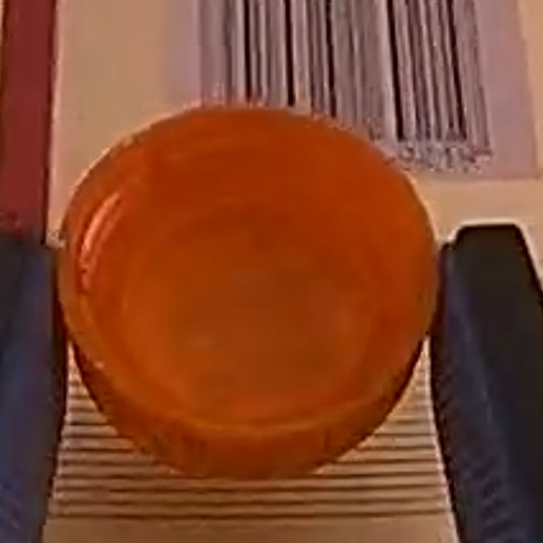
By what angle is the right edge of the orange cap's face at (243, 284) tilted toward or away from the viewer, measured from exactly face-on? Away from the viewer by 2°.
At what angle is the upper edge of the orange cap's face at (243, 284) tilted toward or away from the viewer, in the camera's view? Away from the viewer by 11°.
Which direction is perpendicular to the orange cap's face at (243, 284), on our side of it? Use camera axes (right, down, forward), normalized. (0.05, -0.20, -0.98)
